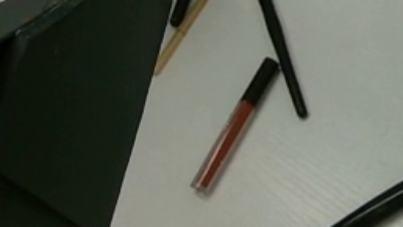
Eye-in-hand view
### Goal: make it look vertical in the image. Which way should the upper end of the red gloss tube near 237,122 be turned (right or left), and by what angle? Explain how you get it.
Ends: upper 274,60; lower 197,190
Result: Turn it left by 30°

